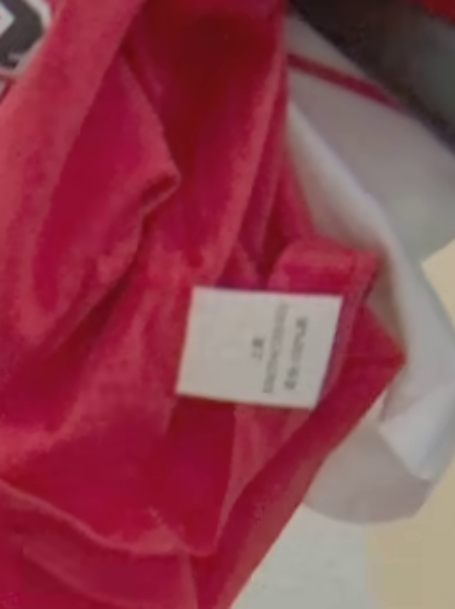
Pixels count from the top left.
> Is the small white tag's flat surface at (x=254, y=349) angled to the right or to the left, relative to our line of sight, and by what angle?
Right by 21 deg
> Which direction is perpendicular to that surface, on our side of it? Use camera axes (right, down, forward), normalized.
x=0.33, y=-0.02, z=-0.94
